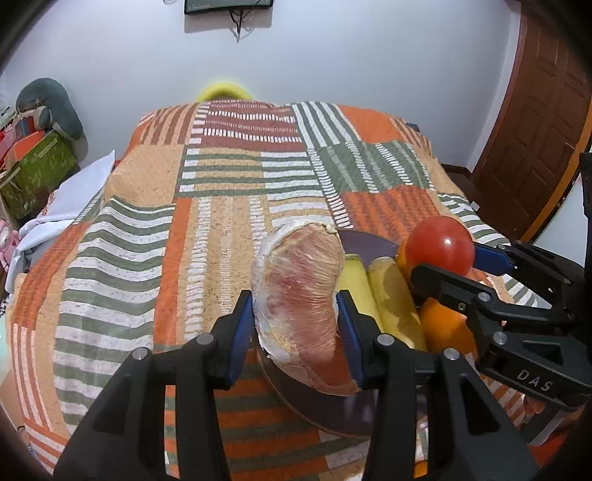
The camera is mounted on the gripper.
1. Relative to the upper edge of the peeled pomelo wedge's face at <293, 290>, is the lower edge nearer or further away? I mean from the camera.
further away
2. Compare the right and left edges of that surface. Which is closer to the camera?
right
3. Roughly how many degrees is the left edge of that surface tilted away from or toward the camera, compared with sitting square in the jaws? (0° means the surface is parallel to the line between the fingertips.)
away by 9°
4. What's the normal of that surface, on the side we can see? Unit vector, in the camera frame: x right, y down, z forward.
x=-0.14, y=0.14, z=-0.98
